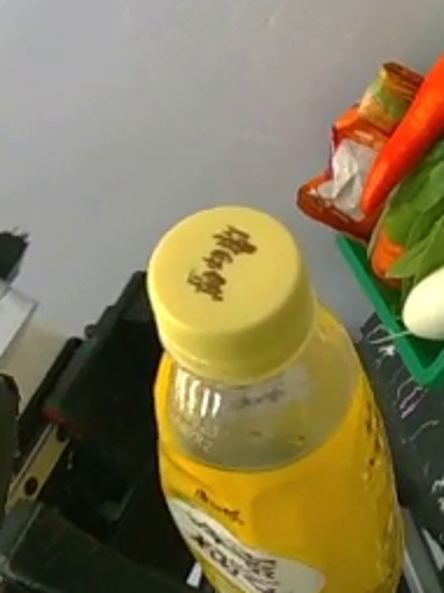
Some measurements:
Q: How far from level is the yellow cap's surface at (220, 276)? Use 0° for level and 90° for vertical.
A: 58 degrees
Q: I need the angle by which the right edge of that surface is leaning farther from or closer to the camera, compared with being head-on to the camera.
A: closer to the camera by 4 degrees
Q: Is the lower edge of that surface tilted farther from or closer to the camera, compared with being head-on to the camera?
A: closer to the camera
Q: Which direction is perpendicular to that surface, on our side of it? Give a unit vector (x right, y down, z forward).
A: (-0.06, -0.38, -0.92)
